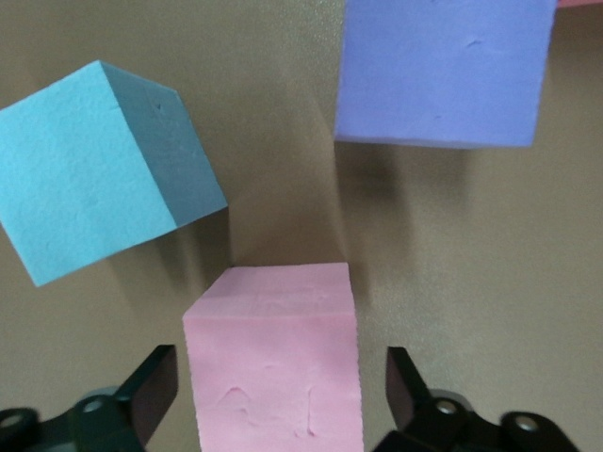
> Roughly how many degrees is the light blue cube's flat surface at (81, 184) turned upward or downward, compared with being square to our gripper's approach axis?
down by 6 degrees
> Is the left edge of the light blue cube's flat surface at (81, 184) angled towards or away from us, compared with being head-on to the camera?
away
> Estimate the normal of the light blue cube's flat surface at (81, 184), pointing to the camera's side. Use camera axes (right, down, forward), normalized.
(-0.07, 0.18, -0.98)
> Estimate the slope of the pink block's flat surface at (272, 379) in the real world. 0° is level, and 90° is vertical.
1 degree
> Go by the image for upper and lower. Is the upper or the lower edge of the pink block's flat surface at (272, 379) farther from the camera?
lower
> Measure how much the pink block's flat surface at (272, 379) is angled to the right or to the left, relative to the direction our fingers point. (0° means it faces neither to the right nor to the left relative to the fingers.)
left by 4 degrees
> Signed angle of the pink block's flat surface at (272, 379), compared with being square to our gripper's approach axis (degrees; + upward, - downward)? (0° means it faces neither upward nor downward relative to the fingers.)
-6
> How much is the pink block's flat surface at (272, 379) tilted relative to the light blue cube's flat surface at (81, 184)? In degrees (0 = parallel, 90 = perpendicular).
0 degrees
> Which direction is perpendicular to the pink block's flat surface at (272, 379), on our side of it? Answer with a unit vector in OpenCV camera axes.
(-0.07, 0.18, -0.98)
